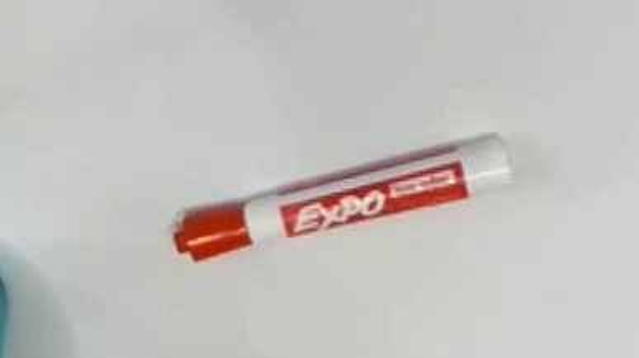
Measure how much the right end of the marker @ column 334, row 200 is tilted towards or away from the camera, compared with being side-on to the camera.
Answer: towards the camera by 4°
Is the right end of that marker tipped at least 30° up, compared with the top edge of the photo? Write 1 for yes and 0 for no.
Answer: 0
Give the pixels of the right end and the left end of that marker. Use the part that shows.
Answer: column 508, row 156 and column 174, row 241
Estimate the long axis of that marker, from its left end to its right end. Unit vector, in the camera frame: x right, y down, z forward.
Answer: x=0.97, y=-0.25, z=-0.07
